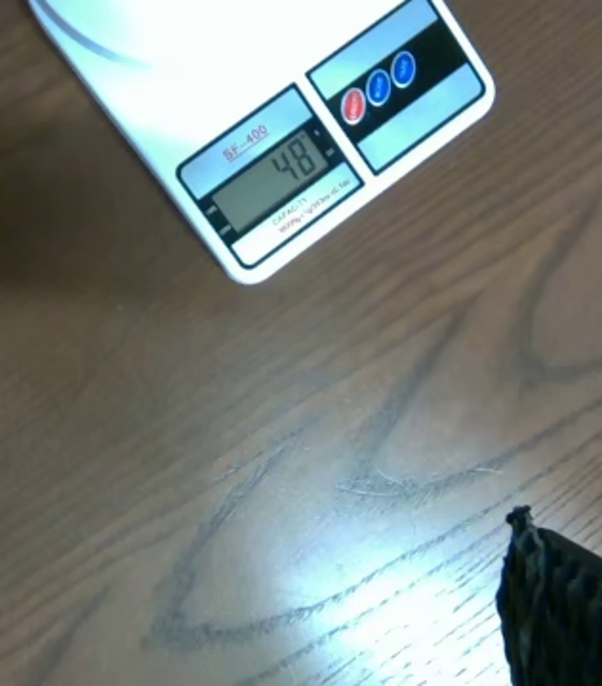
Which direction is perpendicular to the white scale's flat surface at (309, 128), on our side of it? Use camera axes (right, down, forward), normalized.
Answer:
x=0.23, y=0.04, z=-0.97
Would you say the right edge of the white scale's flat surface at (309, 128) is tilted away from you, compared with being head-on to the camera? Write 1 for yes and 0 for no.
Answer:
1
